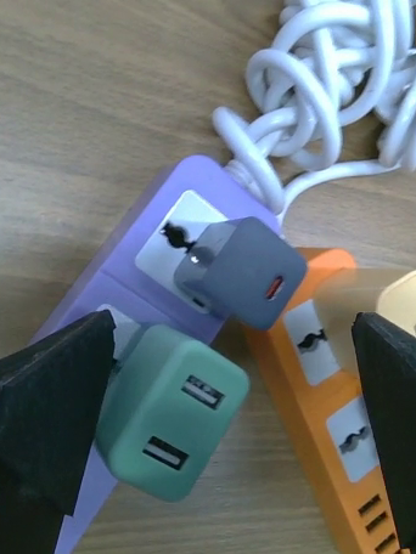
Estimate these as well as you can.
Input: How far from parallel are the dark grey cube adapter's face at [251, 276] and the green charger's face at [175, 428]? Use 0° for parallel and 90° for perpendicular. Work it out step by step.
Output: Normal (right, down, forward): (0.31, 0.10, -0.95)
Other normal: (0.31, 0.05, -0.95)
Result: 3 deg
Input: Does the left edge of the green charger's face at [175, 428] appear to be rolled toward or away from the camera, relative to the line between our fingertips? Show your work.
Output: Normal (right, down, forward): (0.31, 0.05, -0.95)
Line between the fingertips: (1.00, -0.01, -0.10)
Result: toward
